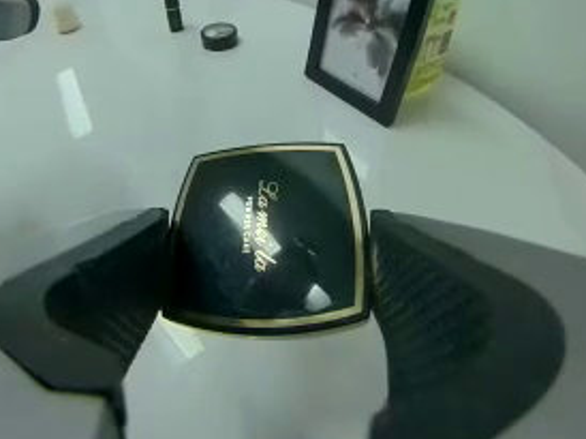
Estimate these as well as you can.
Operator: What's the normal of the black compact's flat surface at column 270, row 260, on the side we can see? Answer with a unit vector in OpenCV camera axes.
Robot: (-0.05, -0.31, -0.95)
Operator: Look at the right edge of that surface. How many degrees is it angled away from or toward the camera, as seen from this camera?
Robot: Toward by 6 deg
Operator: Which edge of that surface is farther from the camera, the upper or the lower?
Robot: Upper
